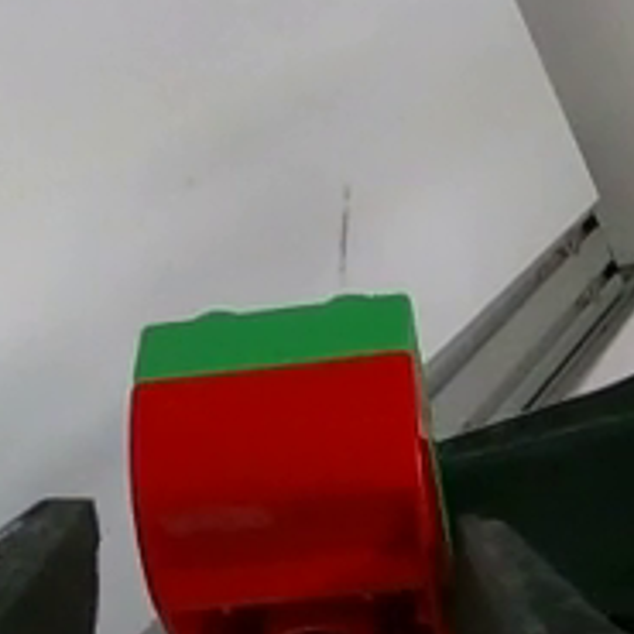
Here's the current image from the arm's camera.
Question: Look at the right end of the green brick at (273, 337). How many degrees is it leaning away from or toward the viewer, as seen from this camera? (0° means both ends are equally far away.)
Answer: toward by 5°

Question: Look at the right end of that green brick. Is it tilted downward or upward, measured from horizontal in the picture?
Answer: up

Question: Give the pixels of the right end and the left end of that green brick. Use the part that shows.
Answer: (412, 317) and (135, 357)

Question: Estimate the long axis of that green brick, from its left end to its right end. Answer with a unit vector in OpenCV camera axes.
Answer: (0.99, -0.14, -0.05)

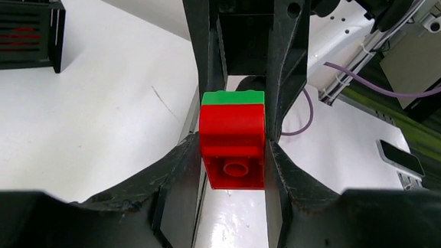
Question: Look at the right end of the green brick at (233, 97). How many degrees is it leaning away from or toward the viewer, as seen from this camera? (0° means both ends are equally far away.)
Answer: toward by 6°

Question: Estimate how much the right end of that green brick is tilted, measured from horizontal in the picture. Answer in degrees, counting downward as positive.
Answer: -2

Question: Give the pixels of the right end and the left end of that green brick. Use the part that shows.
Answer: (264, 97) and (201, 98)

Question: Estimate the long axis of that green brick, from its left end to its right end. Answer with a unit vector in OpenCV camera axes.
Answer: (0.99, -0.02, -0.15)

